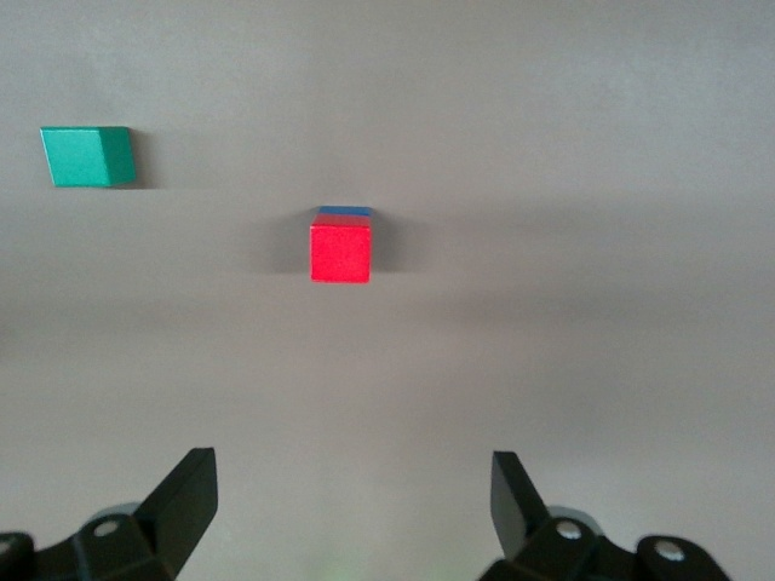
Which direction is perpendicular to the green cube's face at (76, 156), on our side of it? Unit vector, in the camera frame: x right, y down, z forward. x=0.05, y=0.35, z=-0.94
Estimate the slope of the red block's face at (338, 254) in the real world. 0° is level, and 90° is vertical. 1°.
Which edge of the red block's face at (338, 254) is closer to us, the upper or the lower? Upper.
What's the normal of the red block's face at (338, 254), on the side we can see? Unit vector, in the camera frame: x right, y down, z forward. x=0.02, y=0.31, z=-0.95
